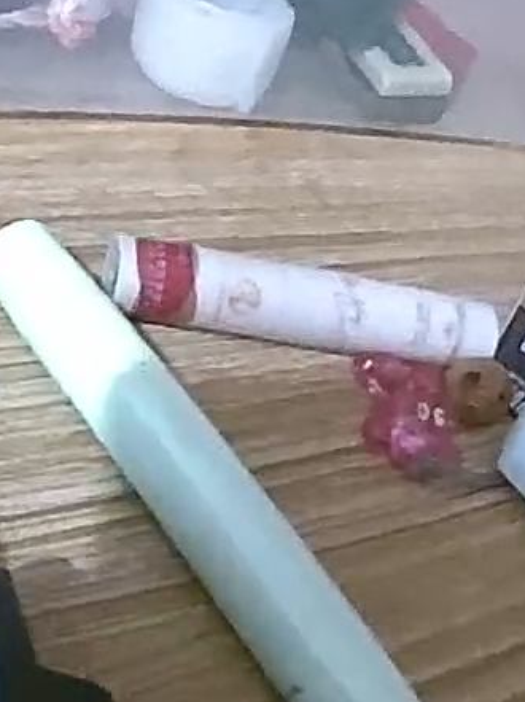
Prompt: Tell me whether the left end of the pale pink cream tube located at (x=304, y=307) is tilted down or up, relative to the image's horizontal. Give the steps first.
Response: Ends: left (x=106, y=275); right (x=499, y=341)
Result: up

